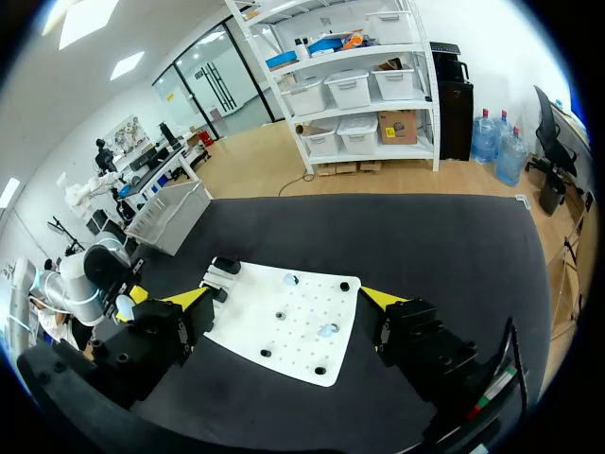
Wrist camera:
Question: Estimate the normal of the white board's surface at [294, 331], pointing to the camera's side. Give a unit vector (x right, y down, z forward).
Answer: x=-0.32, y=-0.62, z=-0.71

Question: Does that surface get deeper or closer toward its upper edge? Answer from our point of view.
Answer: Deeper

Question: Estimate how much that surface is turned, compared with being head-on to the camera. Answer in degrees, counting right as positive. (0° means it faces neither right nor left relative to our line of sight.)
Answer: -21

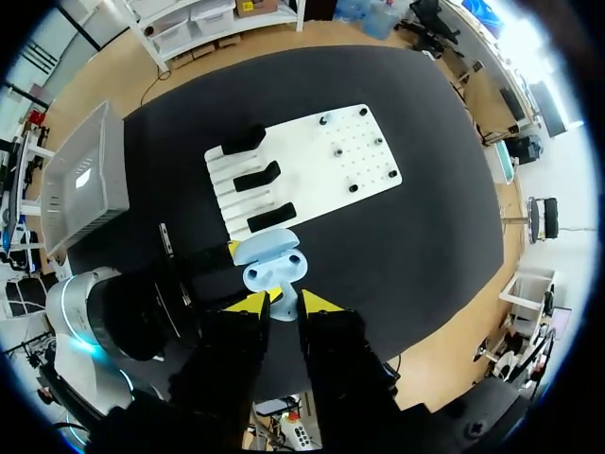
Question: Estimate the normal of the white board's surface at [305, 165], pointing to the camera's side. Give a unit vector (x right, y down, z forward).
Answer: x=0.11, y=0.01, z=-0.99

